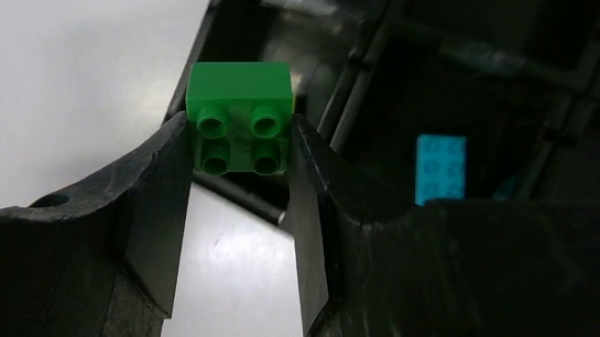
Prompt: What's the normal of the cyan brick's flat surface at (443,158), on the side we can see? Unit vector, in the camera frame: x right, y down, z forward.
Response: [-0.22, 0.13, -0.97]

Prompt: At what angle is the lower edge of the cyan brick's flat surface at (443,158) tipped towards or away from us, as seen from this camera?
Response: away by 6 degrees

